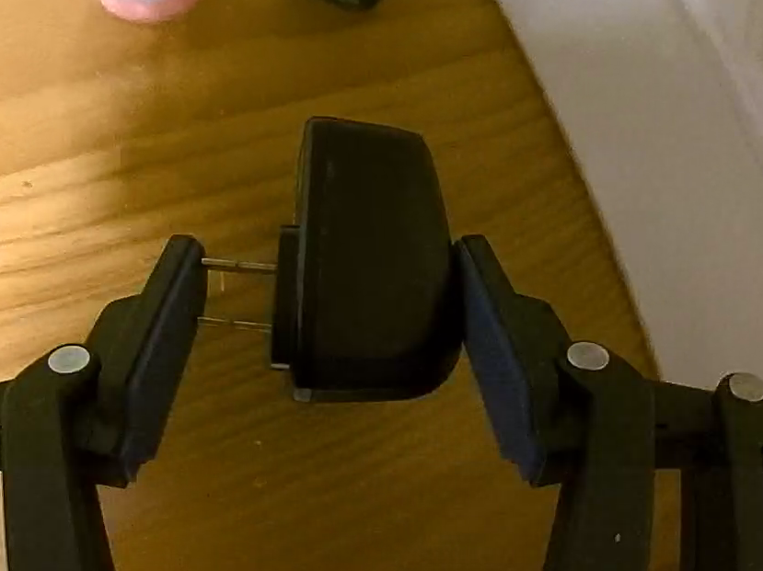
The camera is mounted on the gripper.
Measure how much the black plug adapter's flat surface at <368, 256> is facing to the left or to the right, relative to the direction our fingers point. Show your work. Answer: Normal (right, down, forward): x=0.27, y=-0.19, z=-0.95
Fingers: x=-0.10, y=-0.56, z=0.82
Result: right by 13°
